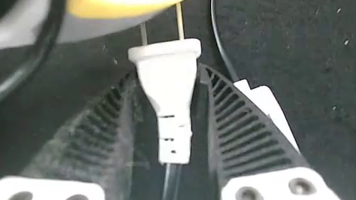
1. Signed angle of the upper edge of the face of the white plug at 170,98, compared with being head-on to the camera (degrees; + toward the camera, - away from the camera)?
-5
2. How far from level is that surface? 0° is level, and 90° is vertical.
13 degrees
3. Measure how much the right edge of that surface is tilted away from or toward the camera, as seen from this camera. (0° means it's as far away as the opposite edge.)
5 degrees toward
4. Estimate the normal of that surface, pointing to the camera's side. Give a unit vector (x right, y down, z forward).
[-0.07, -0.08, -0.99]
